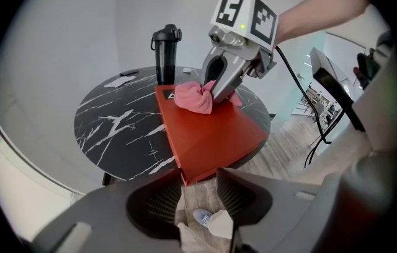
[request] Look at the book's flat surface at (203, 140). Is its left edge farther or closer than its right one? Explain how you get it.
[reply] Normal (right, down, forward): [0.15, -0.70, -0.70]
Result: closer
